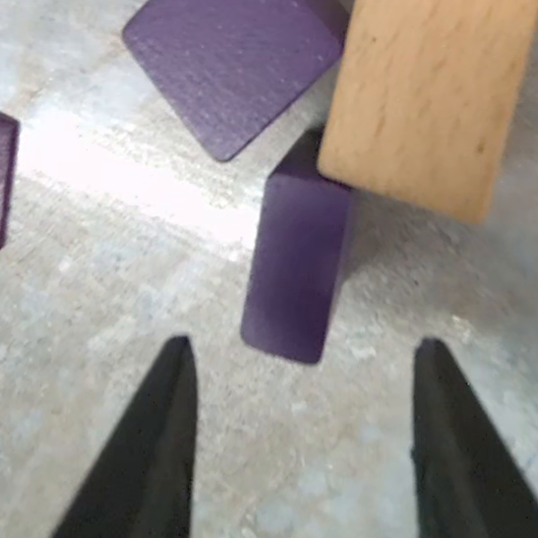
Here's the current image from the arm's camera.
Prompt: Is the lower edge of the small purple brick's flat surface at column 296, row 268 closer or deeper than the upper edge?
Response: deeper

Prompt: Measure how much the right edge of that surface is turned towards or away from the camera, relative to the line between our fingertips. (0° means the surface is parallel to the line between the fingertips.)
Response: 8 degrees towards

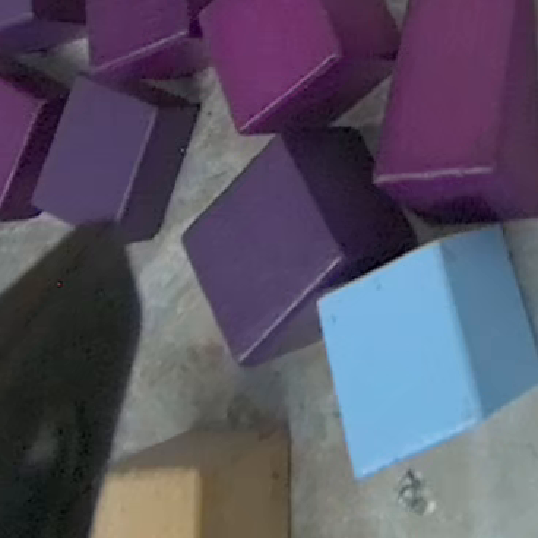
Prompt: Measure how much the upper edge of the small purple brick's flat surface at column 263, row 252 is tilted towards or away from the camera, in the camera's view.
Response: 4 degrees towards

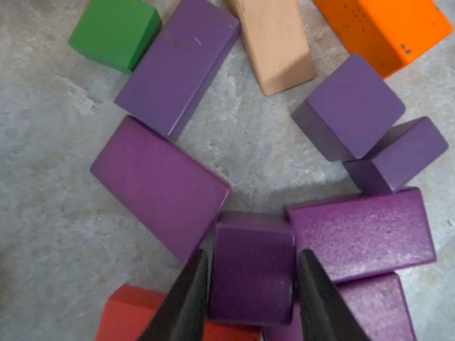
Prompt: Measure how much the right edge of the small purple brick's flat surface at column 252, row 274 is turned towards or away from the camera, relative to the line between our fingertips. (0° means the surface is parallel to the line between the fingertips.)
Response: 5 degrees away

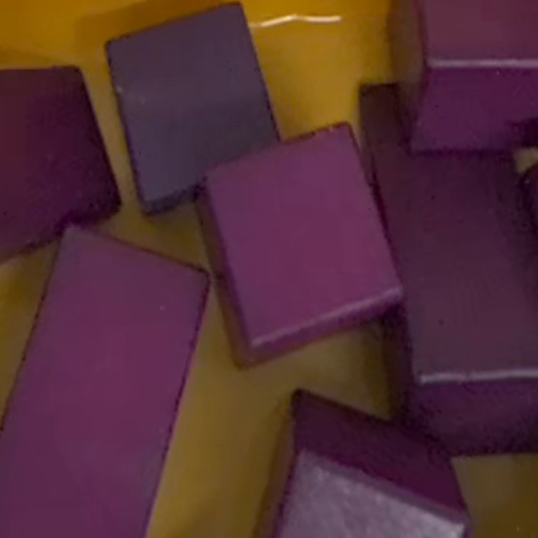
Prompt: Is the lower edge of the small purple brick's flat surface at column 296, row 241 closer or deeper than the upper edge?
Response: closer

